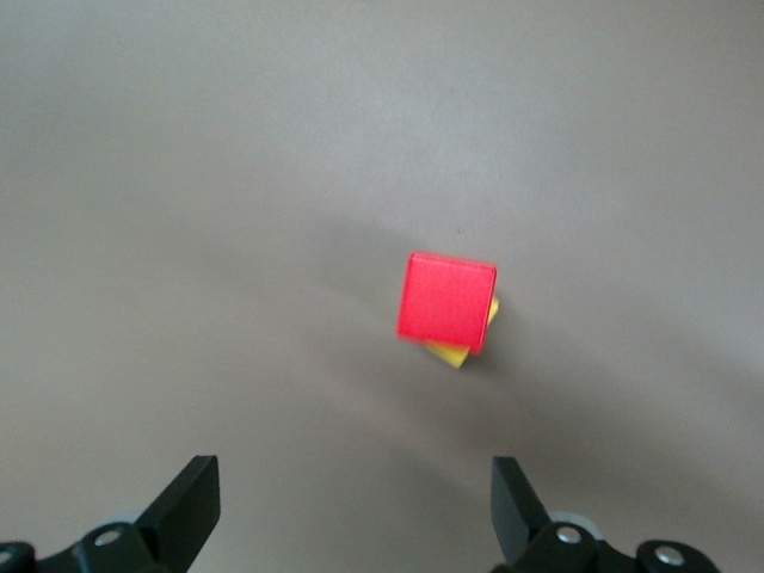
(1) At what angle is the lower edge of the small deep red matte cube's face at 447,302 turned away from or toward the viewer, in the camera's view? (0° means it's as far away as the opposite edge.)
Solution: 7° away from the viewer.
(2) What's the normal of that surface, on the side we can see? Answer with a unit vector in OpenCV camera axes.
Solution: (-0.27, 0.09, -0.96)
